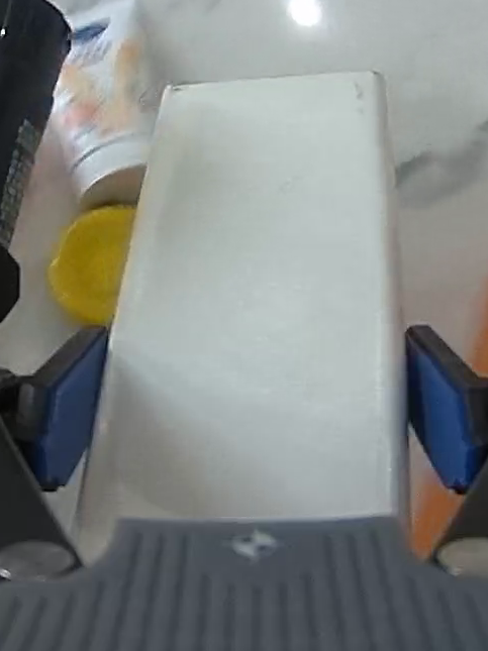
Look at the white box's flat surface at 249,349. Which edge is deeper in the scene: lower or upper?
upper
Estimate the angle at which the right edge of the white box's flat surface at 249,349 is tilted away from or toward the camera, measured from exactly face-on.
toward by 7 degrees
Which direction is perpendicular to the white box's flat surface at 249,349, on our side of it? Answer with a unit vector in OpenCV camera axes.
x=-0.13, y=-0.36, z=-0.92
